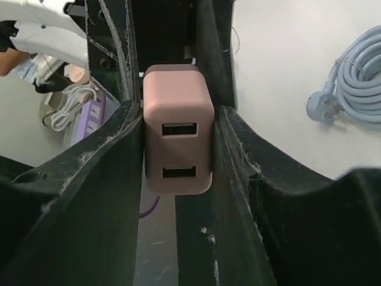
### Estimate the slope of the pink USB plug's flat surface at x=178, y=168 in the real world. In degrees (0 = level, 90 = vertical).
75 degrees

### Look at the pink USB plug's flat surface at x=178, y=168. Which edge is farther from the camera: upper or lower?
the lower edge

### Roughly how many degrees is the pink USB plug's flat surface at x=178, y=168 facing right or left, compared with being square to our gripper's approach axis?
right by 6 degrees

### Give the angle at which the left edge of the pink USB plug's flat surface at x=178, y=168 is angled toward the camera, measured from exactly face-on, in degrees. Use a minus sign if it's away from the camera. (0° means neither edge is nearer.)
5

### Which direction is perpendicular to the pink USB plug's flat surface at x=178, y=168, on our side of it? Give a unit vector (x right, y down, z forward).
[0.10, 0.50, -0.86]

